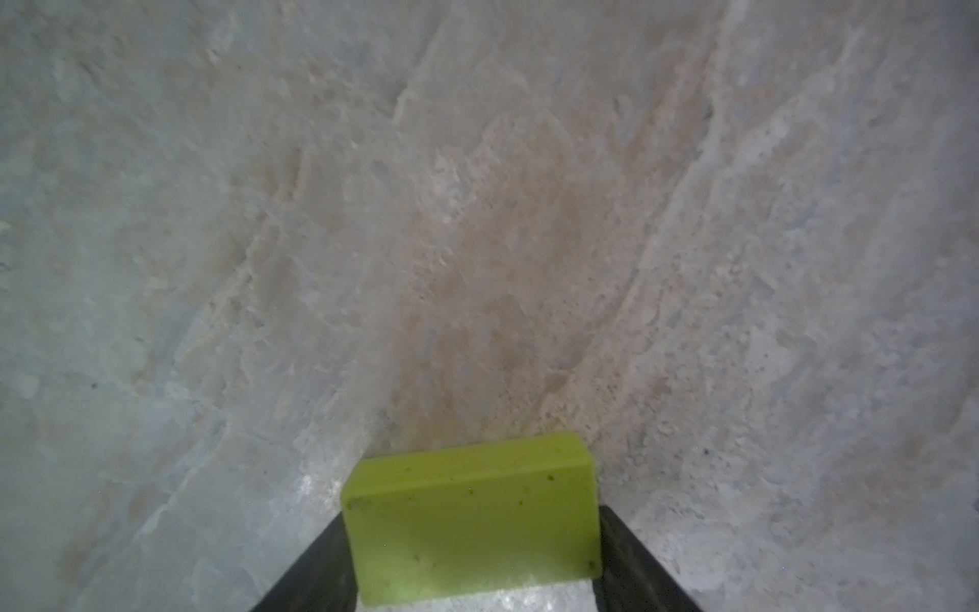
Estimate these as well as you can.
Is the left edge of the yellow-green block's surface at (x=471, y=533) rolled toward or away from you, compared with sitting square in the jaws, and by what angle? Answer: 1° away
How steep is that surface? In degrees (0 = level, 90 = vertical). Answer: 3°
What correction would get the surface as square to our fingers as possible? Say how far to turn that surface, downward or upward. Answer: Turn it 20° down
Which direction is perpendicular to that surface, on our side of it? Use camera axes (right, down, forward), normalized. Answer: [0.04, 0.06, -1.00]
